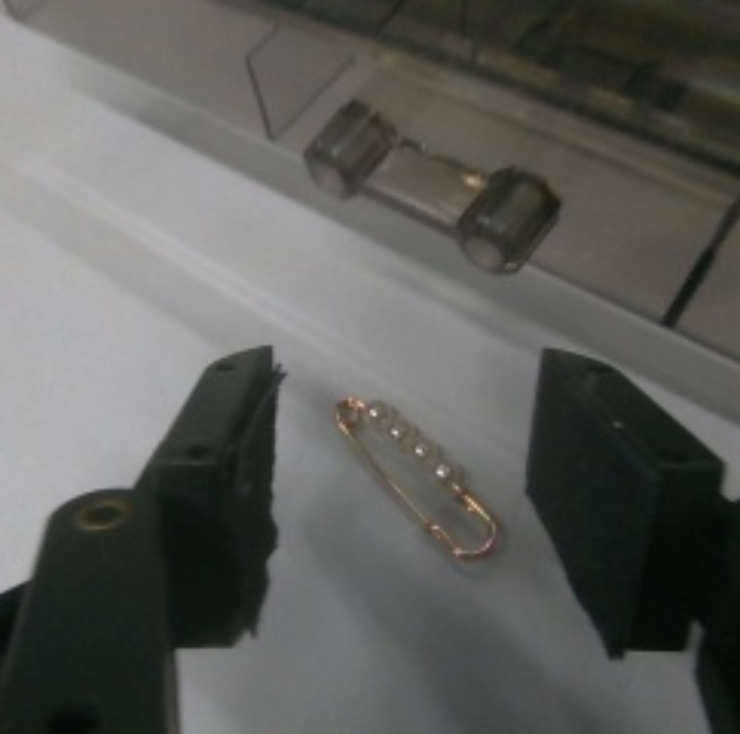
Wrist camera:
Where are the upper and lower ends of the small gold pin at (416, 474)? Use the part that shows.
(345, 397) and (491, 554)
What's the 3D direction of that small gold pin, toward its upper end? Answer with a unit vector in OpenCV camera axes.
x=-0.64, y=-0.65, z=0.41
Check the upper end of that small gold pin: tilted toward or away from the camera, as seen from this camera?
away
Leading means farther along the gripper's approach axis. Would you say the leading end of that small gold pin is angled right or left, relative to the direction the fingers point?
left
